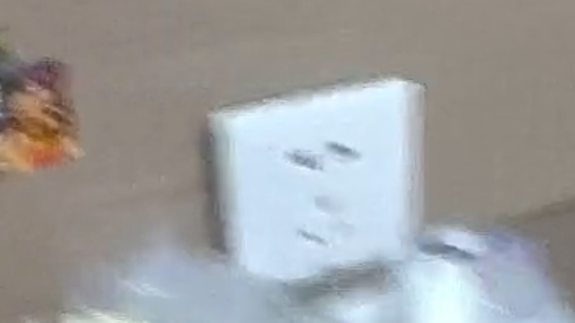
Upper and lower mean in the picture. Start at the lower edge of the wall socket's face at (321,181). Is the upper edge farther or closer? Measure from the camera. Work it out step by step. Normal (right, down, forward): (0.36, 0.35, -0.86)
Result: Closer.
